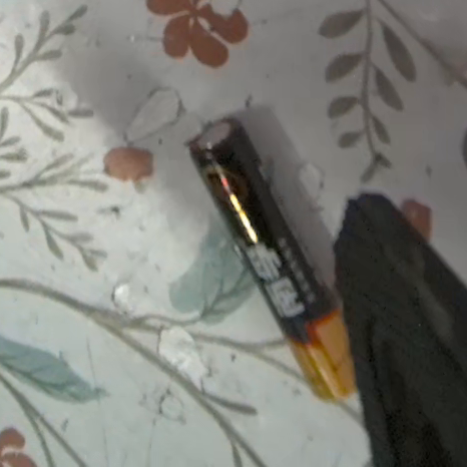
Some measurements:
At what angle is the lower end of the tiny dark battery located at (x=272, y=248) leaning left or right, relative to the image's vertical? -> right by 29 degrees
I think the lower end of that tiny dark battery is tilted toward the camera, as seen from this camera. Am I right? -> no
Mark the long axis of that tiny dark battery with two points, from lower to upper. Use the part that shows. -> (x=351, y=394) and (x=205, y=127)
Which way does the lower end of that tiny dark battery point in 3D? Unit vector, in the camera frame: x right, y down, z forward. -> [0.47, 0.76, 0.46]
